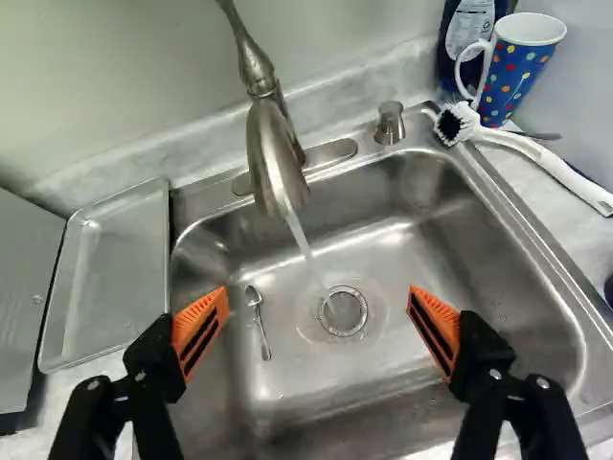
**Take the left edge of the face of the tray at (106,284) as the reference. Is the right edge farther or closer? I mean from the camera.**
closer

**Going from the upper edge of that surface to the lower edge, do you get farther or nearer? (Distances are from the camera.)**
nearer

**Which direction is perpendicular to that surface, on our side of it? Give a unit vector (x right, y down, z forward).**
x=-0.26, y=-0.47, z=-0.84

